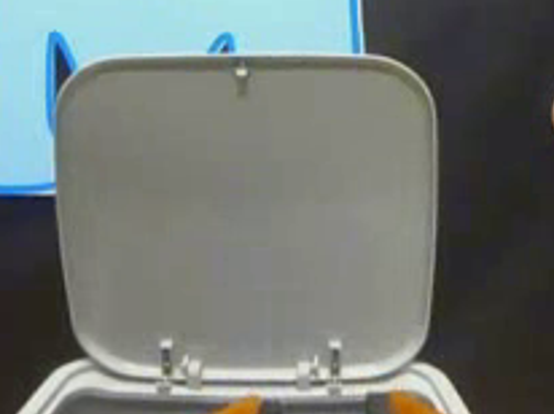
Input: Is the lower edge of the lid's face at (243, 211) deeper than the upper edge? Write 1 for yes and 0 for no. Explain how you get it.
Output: Normal (right, down, forward): (0.02, 0.33, -0.94)
Result: 1
